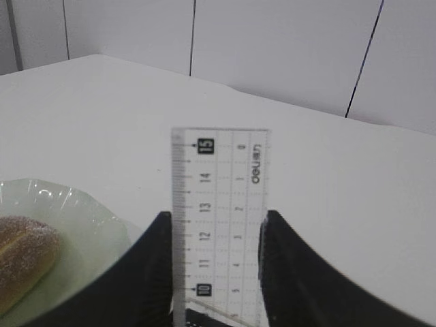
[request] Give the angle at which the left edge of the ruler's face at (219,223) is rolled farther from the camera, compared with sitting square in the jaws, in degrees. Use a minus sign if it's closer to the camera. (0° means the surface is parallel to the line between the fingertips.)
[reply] 1
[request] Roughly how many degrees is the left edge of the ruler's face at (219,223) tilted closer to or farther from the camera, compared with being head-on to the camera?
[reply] 1 degree closer to the camera
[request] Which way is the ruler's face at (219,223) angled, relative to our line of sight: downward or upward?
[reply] downward
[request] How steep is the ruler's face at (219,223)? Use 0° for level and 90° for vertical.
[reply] 72 degrees
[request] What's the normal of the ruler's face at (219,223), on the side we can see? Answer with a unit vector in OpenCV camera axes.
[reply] (0.01, 0.22, -0.98)
